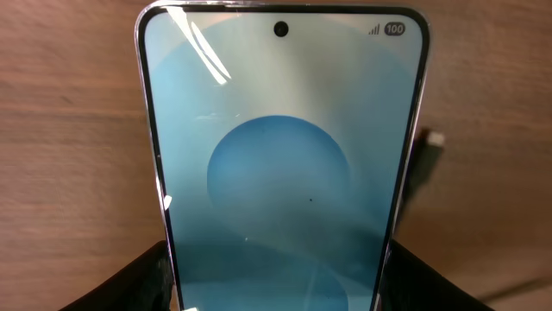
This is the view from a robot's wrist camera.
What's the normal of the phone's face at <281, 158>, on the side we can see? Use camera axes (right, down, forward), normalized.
[0.01, 0.33, -0.94]
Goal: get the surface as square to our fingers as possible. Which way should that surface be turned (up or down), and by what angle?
Turn it 6° down
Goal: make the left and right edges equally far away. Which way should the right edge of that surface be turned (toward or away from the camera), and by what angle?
Turn it 2° toward the camera
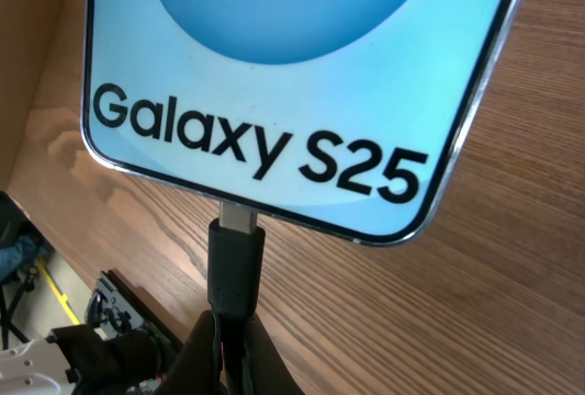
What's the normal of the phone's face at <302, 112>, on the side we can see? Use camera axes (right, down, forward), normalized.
[-0.18, 0.19, -0.96]
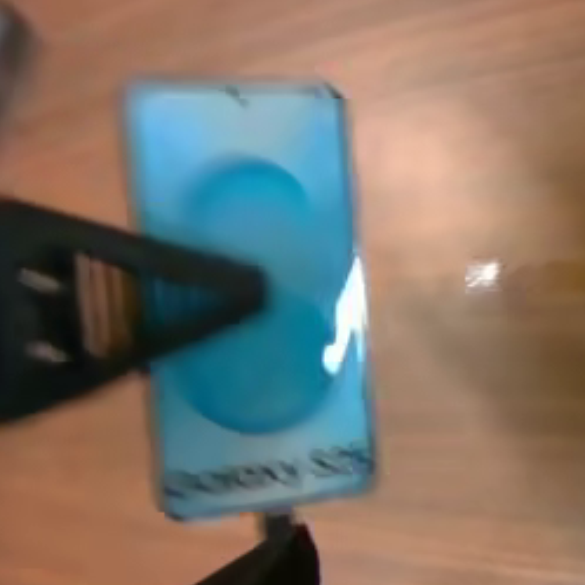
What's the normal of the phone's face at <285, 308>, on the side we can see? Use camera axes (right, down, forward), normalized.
[-0.07, -0.01, -1.00]
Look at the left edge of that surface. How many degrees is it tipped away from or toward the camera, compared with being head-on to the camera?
5° away
